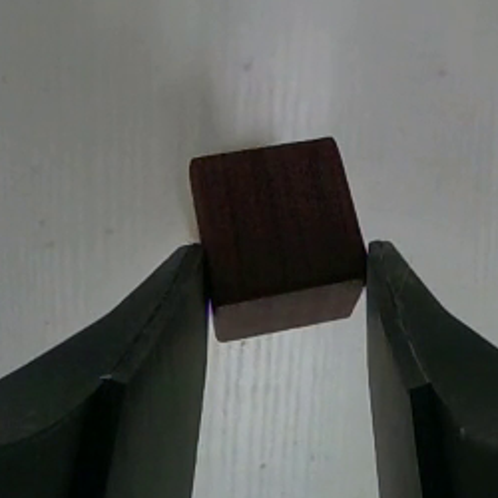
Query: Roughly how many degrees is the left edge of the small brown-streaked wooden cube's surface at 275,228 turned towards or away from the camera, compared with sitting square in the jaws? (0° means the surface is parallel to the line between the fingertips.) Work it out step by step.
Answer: Normal (right, down, forward): [0.02, -0.28, -0.96]
Line between the fingertips: [1.00, -0.01, -0.09]
Result: towards the camera by 7 degrees
